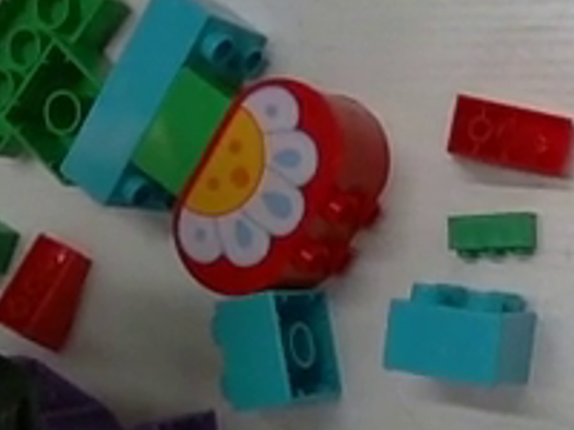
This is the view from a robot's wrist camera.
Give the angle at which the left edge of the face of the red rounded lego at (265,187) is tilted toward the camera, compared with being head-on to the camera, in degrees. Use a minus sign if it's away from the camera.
-29

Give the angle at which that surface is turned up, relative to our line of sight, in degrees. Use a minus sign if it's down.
4

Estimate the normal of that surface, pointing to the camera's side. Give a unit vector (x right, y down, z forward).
x=-0.47, y=-0.04, z=-0.88

